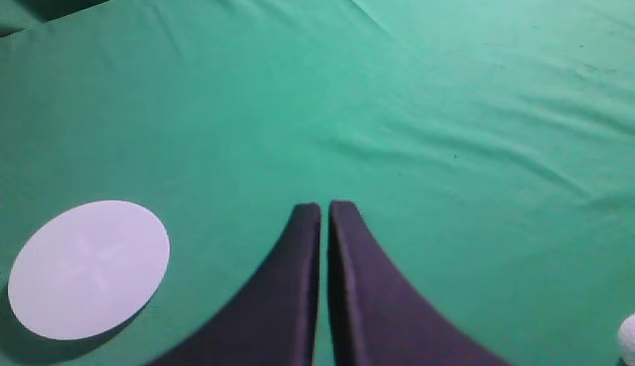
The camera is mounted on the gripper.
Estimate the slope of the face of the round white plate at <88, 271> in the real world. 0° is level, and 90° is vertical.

6°

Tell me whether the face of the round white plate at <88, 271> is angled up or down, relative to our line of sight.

Up

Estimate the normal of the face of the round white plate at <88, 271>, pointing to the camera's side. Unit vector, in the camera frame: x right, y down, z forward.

[0.00, -0.60, -0.80]

